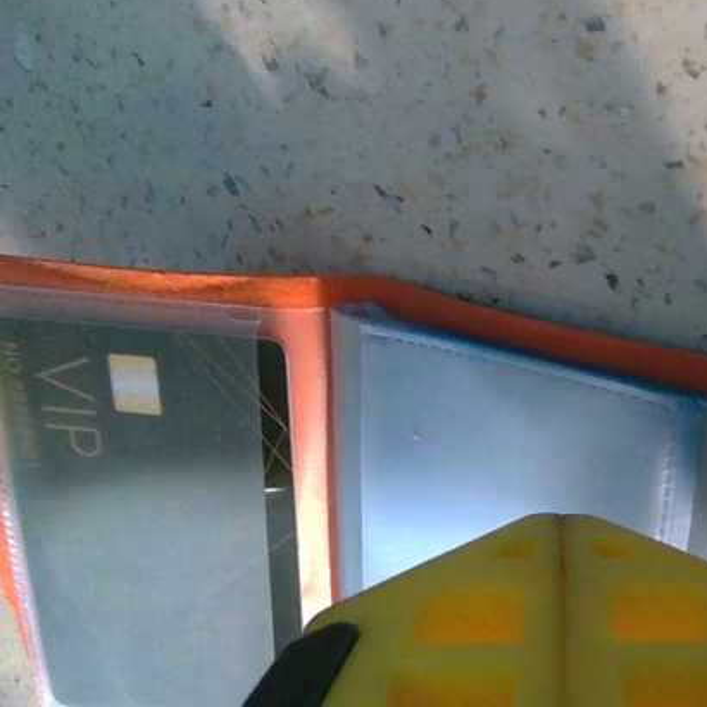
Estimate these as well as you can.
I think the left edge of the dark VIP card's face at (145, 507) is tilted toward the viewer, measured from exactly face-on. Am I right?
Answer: No.
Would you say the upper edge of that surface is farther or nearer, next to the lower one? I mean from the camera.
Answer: Nearer.
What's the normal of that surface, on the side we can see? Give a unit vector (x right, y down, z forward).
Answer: x=-0.37, y=0.30, z=-0.88
